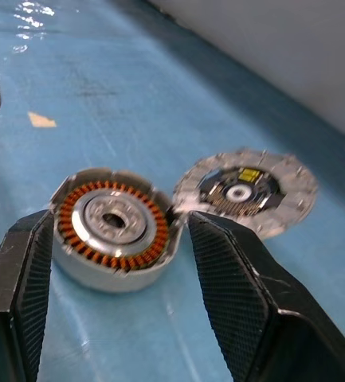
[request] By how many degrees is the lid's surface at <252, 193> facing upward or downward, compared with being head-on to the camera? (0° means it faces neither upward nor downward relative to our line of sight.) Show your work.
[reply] Normal (right, down, forward): x=-0.18, y=-0.63, z=-0.76
Result: 38° upward
